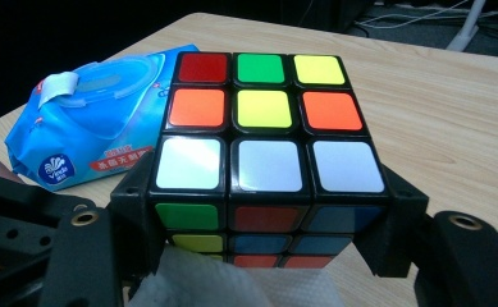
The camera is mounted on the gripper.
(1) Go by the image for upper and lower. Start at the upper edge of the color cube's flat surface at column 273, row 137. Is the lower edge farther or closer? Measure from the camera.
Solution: Closer
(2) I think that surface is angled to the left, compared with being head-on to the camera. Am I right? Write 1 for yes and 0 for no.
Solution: 0
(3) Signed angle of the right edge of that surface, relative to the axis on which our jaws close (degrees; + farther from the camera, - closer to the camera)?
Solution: 0
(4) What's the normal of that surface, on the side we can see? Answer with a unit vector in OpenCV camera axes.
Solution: x=0.08, y=-0.56, z=-0.82
